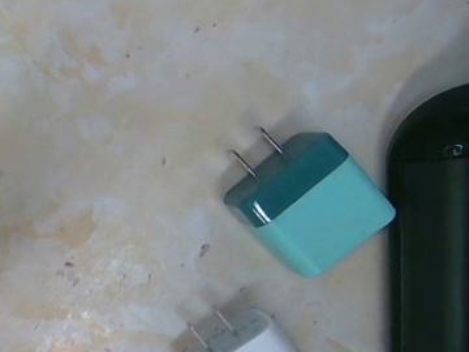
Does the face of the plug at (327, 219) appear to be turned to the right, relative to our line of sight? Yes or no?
Yes.
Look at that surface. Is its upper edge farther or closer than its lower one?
Closer.
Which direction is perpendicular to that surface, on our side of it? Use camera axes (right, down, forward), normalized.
x=0.34, y=0.12, z=-0.93
